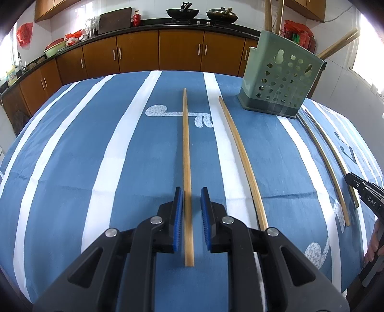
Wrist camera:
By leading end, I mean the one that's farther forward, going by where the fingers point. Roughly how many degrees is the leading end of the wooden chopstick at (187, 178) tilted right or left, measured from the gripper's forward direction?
Left by 3°.

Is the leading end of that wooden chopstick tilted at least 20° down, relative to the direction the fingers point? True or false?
False.

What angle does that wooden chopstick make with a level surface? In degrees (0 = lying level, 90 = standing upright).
0°.

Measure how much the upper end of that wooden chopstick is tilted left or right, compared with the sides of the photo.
Left by 2°.

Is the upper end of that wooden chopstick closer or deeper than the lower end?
Deeper.

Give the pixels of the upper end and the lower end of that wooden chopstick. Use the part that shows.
(185, 88) and (190, 266)

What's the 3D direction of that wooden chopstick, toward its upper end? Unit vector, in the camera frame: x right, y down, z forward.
[-0.04, -0.77, 0.63]

